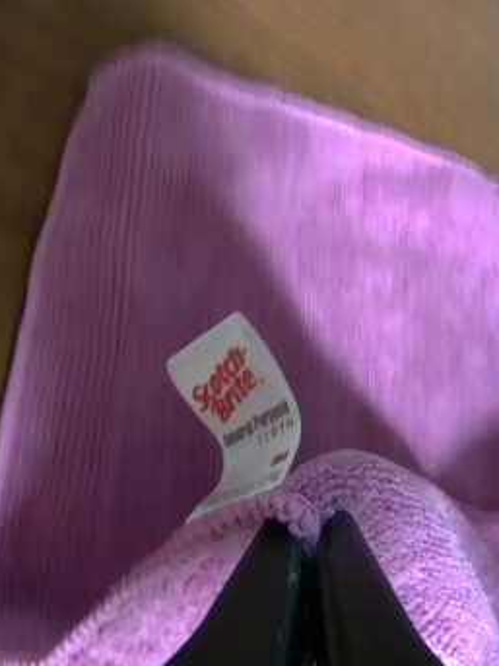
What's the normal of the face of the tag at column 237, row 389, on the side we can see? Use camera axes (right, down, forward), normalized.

x=0.55, y=-0.07, z=-0.83

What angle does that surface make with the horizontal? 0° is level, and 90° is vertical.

4 degrees

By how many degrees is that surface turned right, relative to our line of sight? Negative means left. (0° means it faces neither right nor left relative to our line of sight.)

32

